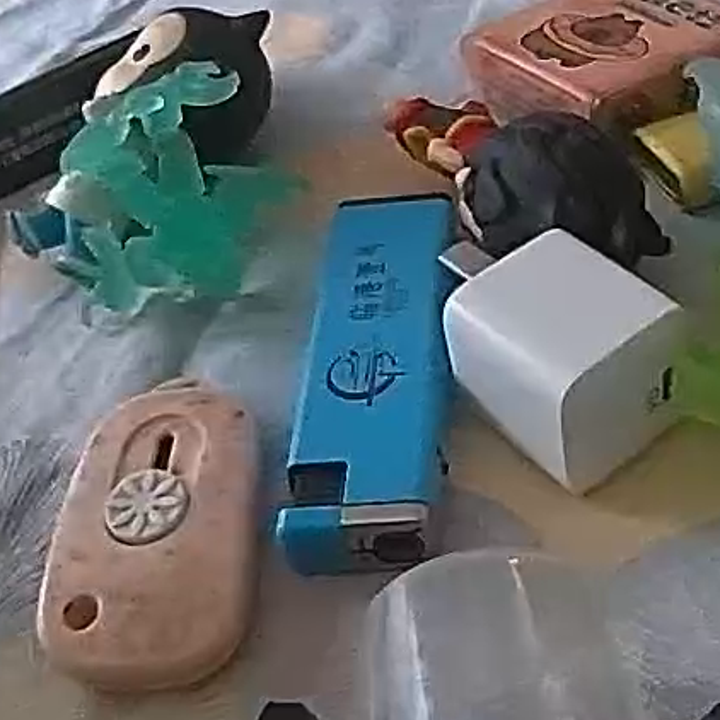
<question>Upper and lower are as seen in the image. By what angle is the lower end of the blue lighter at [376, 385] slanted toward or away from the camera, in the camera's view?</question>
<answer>toward by 44 degrees</answer>
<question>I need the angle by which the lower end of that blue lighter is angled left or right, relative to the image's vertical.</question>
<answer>left by 6 degrees</answer>
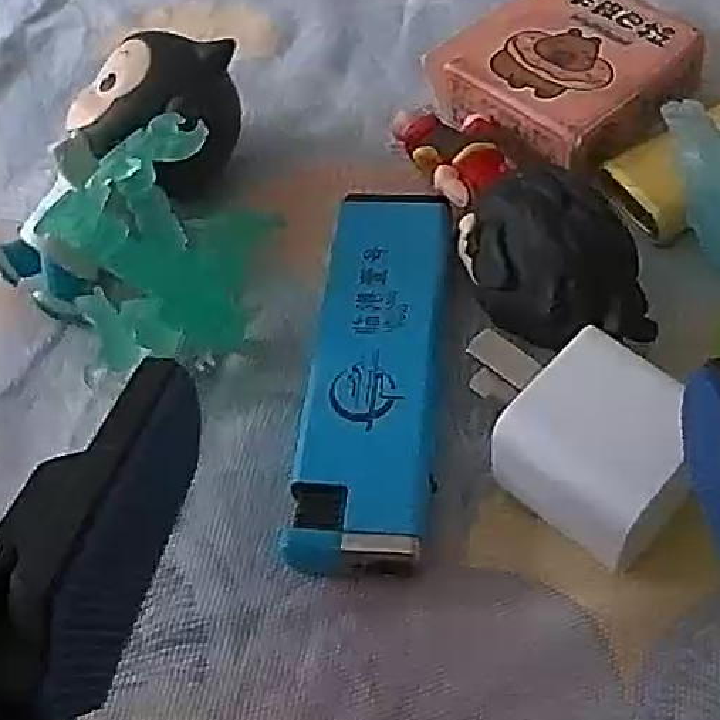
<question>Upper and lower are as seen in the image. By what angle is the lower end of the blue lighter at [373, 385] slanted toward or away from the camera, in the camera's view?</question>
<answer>toward by 32 degrees</answer>
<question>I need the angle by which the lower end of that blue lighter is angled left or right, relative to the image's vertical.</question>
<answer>left by 6 degrees</answer>
